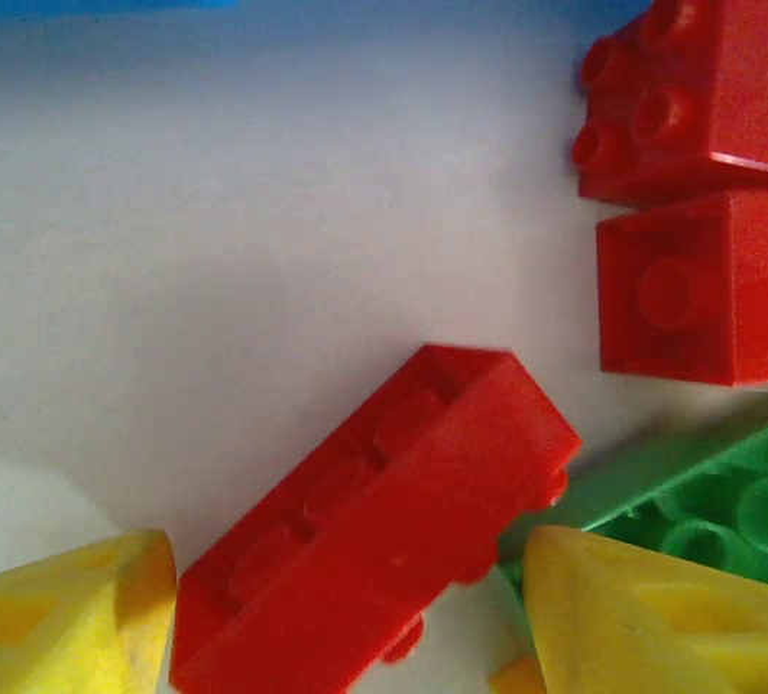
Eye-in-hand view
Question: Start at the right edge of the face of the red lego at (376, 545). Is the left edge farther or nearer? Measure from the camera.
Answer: Nearer

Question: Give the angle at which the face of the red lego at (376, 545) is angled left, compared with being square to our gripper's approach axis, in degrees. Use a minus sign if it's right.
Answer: -9

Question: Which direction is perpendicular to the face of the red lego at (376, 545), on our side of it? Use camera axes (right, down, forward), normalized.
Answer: (0.20, 0.05, -0.98)

